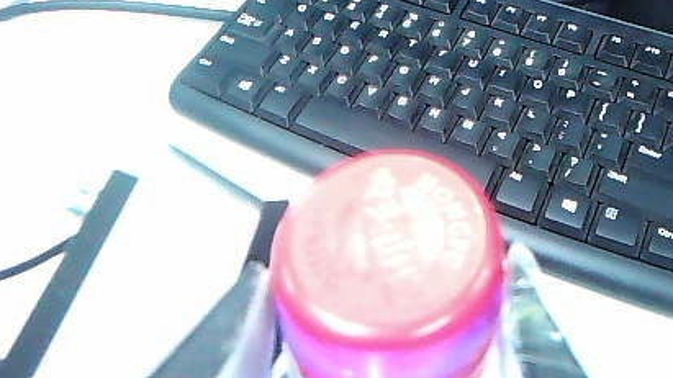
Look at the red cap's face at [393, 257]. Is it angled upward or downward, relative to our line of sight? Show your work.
Normal (right, down, forward): [-0.07, -0.59, -0.80]
Result: Upward.
